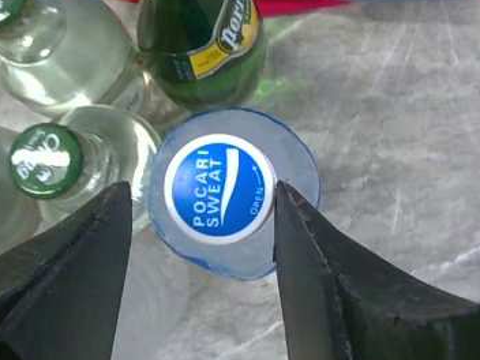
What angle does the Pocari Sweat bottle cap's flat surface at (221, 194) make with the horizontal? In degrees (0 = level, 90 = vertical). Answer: 3 deg
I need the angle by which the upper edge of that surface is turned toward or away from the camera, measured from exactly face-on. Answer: 2 deg toward the camera
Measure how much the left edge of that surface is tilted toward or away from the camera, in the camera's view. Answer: 5 deg away from the camera
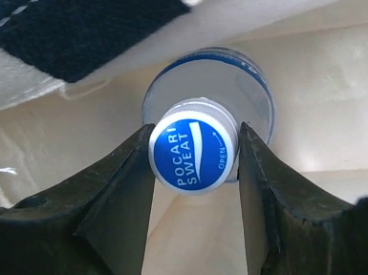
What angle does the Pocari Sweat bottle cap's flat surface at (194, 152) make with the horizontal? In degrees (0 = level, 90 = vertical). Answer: 8 deg
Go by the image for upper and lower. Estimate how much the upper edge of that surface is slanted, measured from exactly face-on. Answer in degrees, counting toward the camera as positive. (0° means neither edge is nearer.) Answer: 16
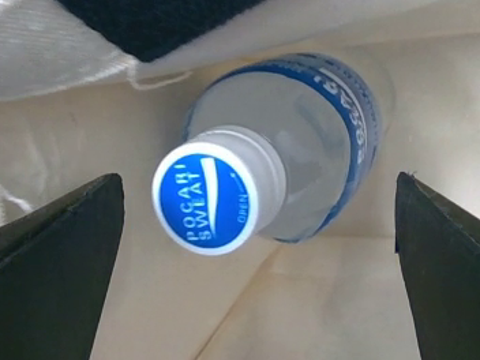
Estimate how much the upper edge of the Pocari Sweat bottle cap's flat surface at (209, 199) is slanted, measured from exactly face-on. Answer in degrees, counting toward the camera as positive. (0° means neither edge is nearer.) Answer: 18
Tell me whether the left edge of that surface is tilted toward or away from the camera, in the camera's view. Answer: Away from the camera
